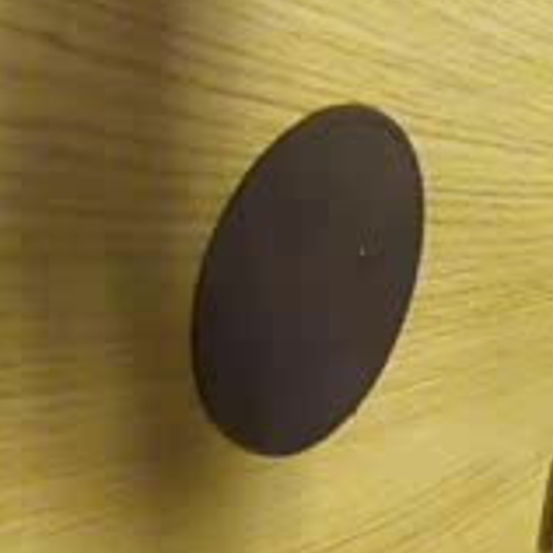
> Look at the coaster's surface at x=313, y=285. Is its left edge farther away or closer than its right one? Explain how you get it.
Normal (right, down, forward): x=0.77, y=0.26, z=-0.57
Result: Closer
